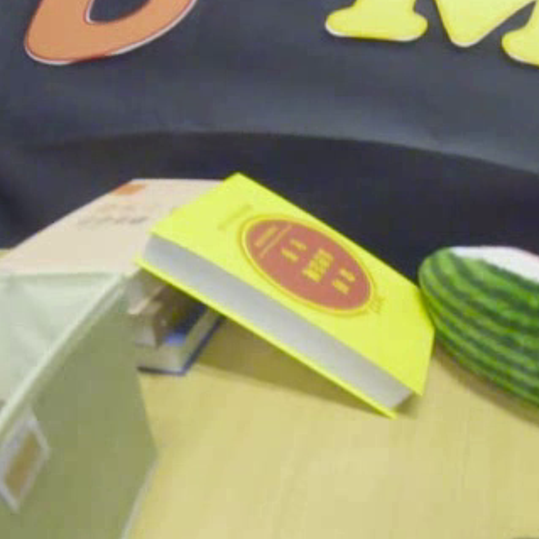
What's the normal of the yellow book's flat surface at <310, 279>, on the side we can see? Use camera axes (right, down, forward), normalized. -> [0.49, -0.68, -0.55]
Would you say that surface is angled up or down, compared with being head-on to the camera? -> Up.
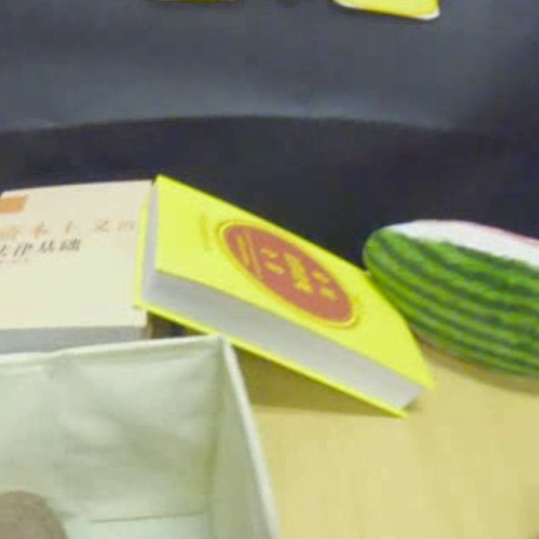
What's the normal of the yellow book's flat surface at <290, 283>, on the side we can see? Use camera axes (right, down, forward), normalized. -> [0.56, -0.73, -0.39]
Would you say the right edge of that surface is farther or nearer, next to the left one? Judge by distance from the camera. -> Farther.
